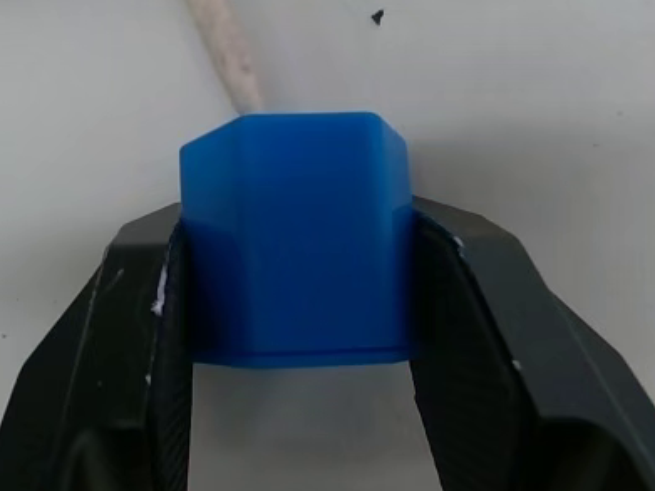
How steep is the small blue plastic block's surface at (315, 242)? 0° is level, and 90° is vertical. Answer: 5°
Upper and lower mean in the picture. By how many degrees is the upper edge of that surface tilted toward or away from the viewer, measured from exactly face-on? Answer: away by 2°
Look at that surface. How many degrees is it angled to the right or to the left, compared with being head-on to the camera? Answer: right by 7°
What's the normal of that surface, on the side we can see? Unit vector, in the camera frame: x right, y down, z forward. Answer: [0.14, -0.02, -0.99]
